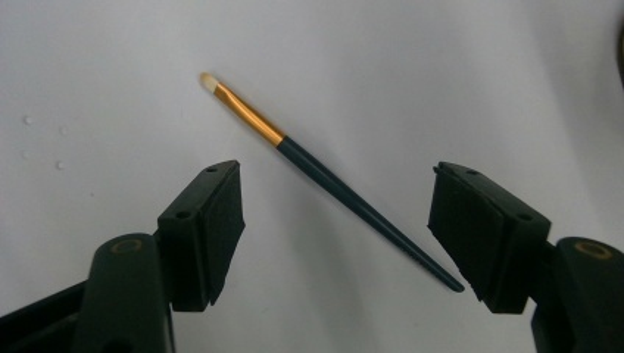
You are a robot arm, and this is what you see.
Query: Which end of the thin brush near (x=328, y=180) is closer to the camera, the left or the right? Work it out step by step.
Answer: Ends: left (x=200, y=75); right (x=462, y=291)
Axis, right to left (right, down, forward): x=-0.77, y=-0.63, z=-0.14
Result: left
